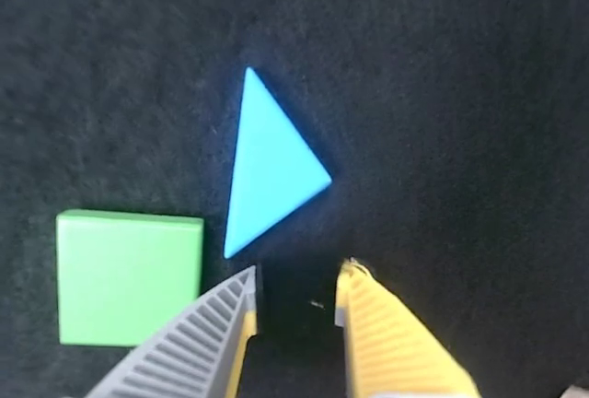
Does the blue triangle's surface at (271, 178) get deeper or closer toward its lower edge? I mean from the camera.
deeper

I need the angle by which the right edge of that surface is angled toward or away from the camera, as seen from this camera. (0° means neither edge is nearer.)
0°

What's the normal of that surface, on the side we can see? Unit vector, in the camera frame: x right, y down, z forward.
x=0.05, y=0.21, z=-0.98

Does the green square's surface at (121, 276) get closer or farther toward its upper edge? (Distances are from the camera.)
closer

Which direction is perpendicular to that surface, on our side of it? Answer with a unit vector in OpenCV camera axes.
x=0.09, y=0.22, z=-0.97

